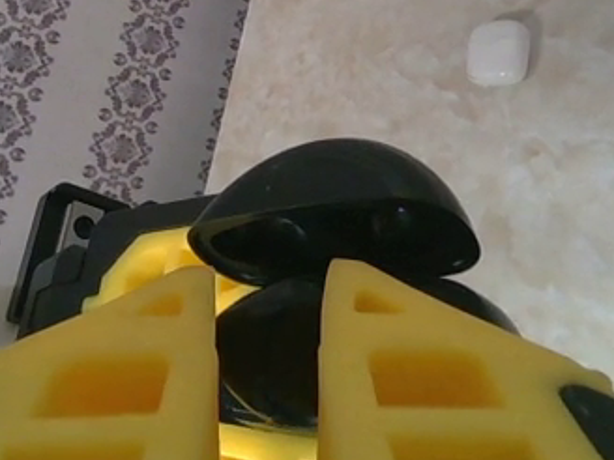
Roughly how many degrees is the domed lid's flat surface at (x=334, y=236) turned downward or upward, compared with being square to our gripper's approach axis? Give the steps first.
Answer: Normal (right, down, forward): x=-0.23, y=0.81, z=-0.54
Fingers: x=-0.05, y=-0.66, z=0.75
Result: 16 degrees down.
